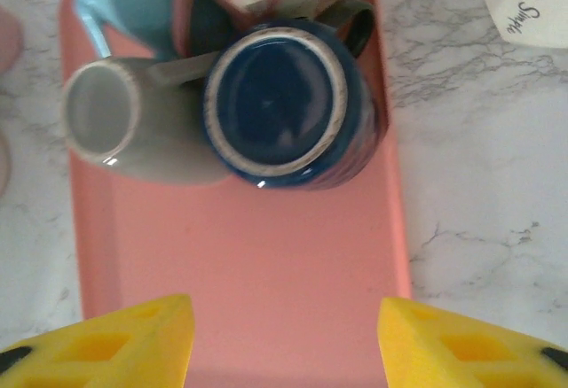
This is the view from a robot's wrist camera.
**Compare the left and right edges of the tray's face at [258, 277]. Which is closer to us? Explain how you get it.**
Normal (right, down, forward): x=-0.32, y=0.05, z=-0.95
Result: right

